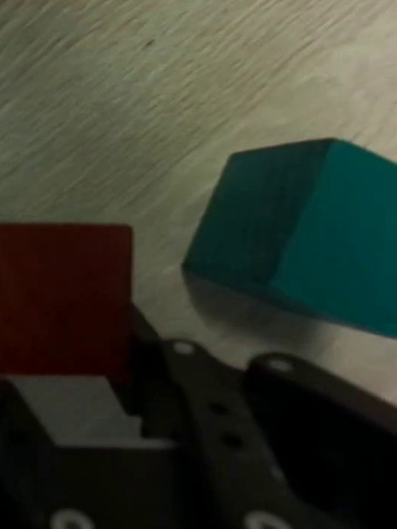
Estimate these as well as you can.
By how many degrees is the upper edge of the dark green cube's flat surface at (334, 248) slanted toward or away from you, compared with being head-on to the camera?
4 degrees toward
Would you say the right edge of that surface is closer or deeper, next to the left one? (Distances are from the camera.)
Deeper
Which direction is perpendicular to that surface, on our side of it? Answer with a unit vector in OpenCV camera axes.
[0.48, 0.07, -0.87]
